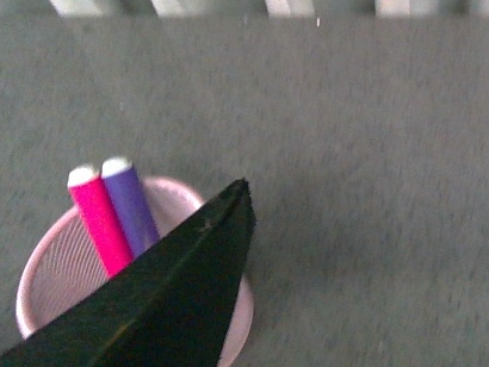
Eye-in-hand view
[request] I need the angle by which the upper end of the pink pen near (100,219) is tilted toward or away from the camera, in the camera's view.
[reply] 19° toward
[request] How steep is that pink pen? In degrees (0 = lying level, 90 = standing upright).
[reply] 57°
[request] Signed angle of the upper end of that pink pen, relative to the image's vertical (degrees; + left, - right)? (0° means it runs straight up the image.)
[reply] 23
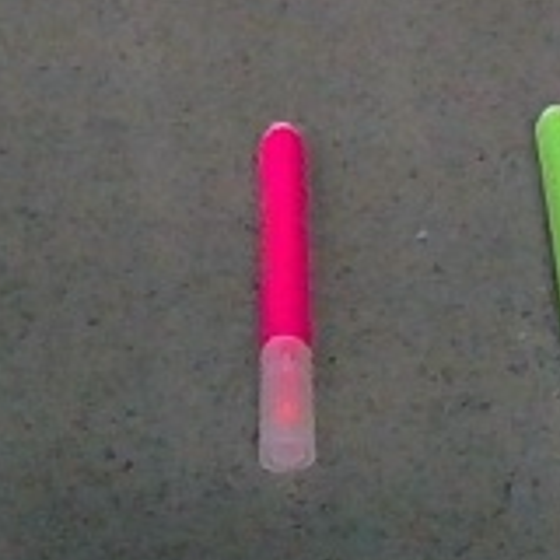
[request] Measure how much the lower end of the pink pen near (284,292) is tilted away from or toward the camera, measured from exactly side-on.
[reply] 43° toward
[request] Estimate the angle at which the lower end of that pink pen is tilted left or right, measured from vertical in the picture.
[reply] 1° right
